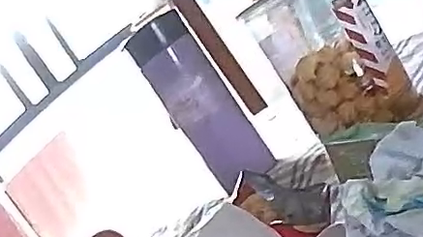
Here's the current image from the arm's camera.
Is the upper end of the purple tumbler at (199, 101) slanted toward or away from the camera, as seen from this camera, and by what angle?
0°

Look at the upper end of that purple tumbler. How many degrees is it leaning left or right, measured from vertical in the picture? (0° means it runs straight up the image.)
left by 34°

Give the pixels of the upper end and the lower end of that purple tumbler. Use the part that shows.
(146, 21) and (254, 180)

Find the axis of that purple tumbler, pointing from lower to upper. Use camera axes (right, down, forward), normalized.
(-0.58, -0.82, -0.04)

